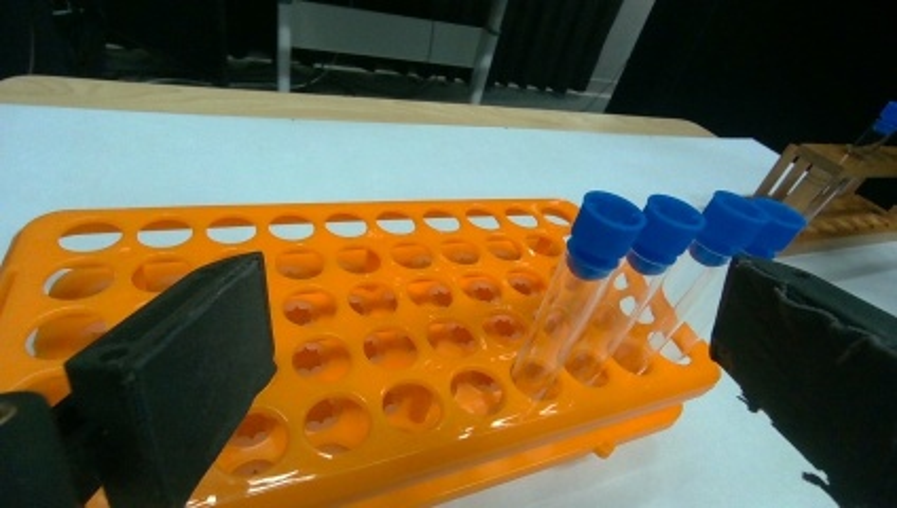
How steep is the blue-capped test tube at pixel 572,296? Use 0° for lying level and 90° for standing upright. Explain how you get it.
Ends: lower 522,392; upper 622,198
Axis, upper to lower (right, down, forward): x=-0.16, y=0.72, z=0.67
Up: x=0.23, y=-0.75, z=-0.62
Result: 85 deg
